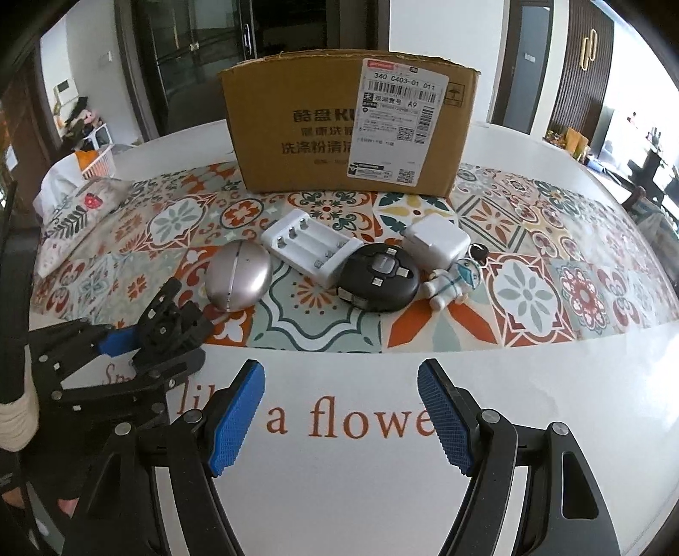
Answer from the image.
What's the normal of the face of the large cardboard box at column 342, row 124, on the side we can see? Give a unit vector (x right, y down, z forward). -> (-0.07, 0.80, -0.59)
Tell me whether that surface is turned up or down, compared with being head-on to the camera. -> Down
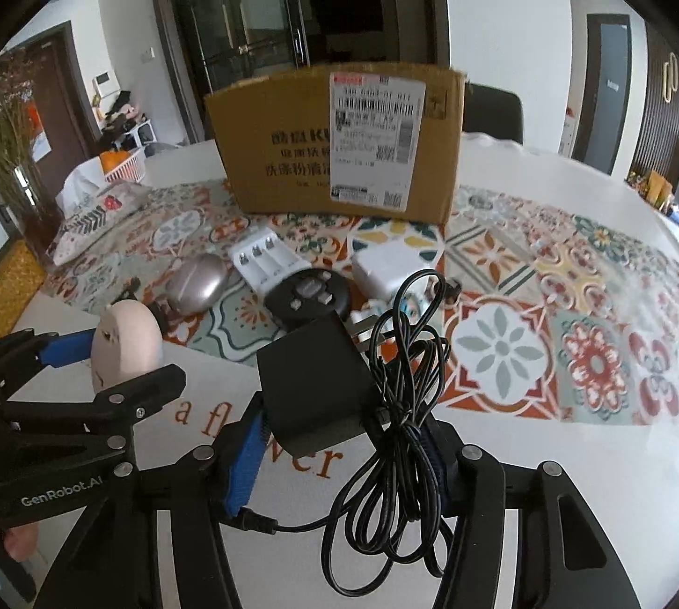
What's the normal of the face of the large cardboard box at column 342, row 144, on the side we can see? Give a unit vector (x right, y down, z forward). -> (-0.29, 0.77, -0.57)
